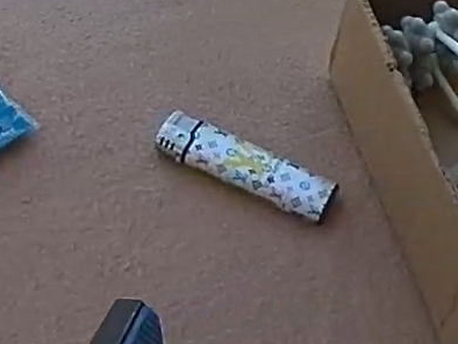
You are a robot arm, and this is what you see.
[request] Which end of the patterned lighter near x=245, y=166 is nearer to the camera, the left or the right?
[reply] Right.
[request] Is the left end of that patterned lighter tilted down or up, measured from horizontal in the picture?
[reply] Up.
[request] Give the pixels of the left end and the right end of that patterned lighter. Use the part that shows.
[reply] x=161, y=125 and x=329, y=205
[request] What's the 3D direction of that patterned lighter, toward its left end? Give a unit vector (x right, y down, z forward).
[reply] (-0.87, -0.42, 0.24)
